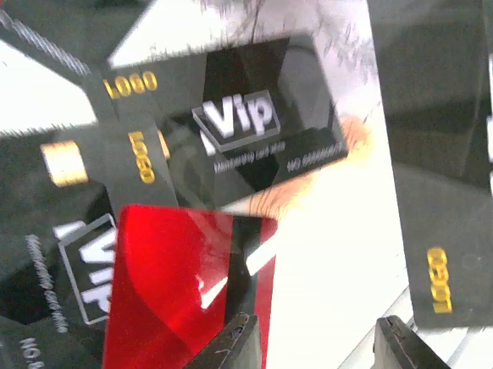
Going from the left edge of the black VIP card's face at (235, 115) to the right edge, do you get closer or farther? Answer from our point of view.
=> farther
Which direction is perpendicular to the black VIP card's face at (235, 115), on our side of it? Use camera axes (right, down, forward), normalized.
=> x=0.33, y=-0.07, z=-0.94
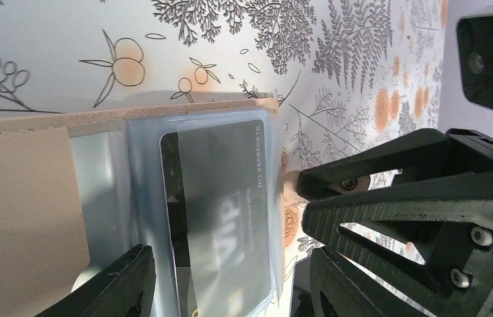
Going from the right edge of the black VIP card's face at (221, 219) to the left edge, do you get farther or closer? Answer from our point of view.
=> closer
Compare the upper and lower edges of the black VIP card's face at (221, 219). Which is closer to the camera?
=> the upper edge
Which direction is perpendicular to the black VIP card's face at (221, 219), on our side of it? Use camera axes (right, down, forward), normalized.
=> x=0.75, y=0.08, z=-0.66
